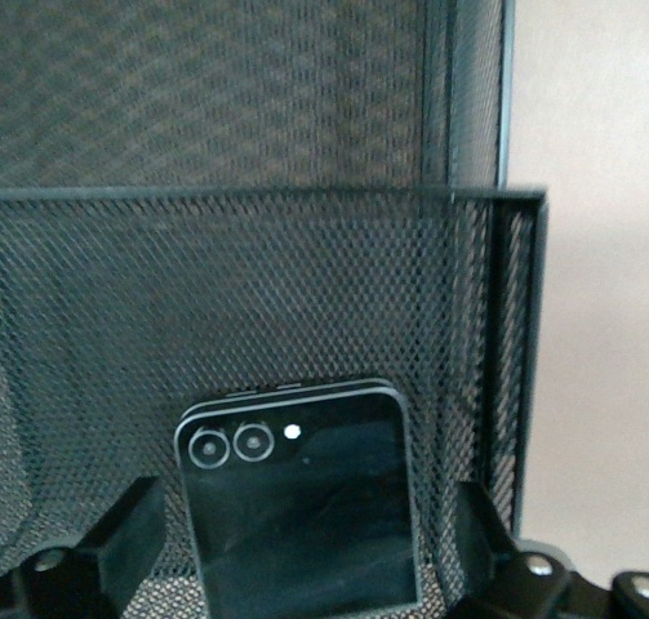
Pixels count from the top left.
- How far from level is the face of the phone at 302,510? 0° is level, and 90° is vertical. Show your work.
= Normal (right, down, forward): [0.02, 0.18, -0.98]
Up: [0.03, 0.22, -0.98]
Result: 2 degrees
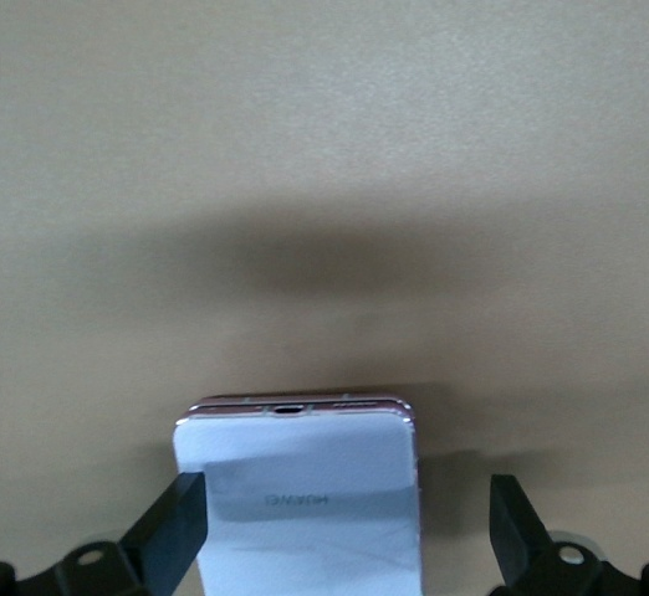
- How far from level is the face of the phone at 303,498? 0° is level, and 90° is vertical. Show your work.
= Normal (right, down, forward): [-0.14, 0.24, -0.96]
Up: [-0.11, 0.26, -0.96]
Result: 2 degrees
